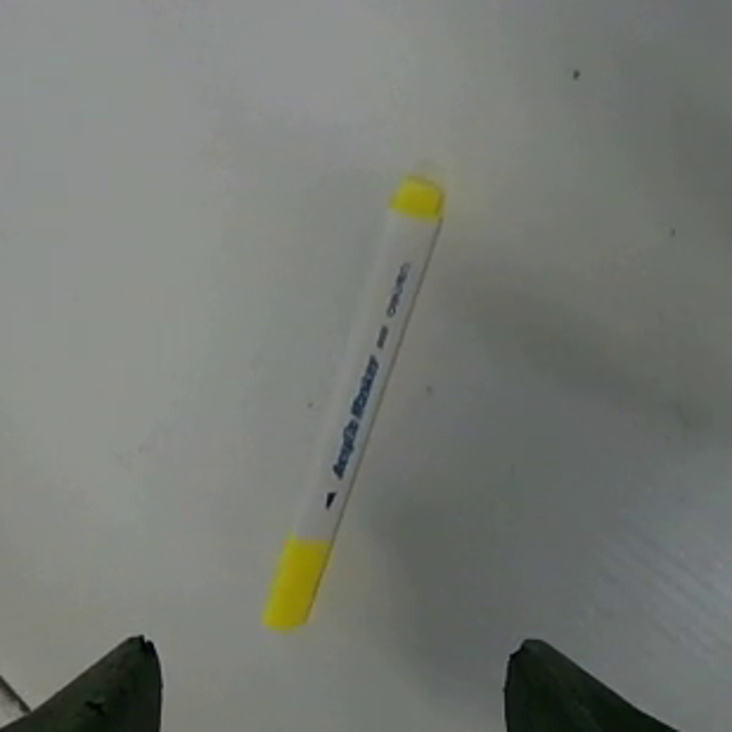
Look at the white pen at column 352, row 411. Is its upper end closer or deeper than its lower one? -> Closer
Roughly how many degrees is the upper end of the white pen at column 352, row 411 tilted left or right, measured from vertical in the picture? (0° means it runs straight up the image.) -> 18° right
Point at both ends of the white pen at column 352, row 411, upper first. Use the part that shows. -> column 427, row 181 and column 281, row 630
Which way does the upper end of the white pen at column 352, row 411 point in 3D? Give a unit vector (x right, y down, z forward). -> (0.30, -0.91, -0.29)
